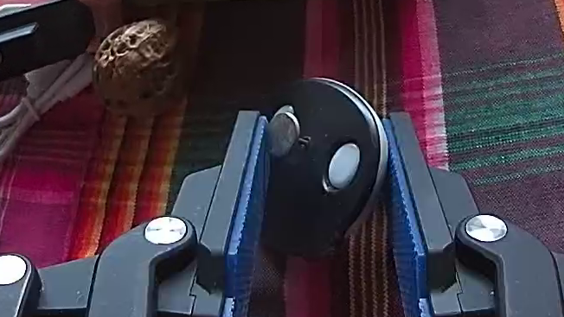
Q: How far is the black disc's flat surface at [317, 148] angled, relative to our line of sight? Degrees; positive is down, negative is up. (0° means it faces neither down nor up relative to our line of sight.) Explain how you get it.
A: Normal (right, down, forward): [-0.59, -0.13, -0.79]
Result: -10
